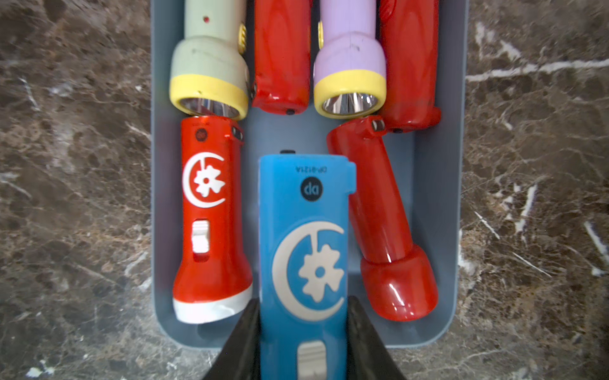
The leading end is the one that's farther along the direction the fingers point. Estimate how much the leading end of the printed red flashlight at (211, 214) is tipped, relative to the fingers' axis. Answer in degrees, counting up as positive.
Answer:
59
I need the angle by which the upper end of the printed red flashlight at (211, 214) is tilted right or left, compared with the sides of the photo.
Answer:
Left by 1°.
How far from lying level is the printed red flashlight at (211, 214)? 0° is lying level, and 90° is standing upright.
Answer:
7°.
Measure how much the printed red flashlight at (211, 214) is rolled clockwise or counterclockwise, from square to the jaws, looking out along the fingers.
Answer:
Counterclockwise by 4°.
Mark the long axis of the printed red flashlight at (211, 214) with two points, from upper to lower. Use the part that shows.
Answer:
(210, 115) and (214, 320)
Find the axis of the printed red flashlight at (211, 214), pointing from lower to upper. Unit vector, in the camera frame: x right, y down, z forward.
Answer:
(-0.05, -1.00, 0.07)
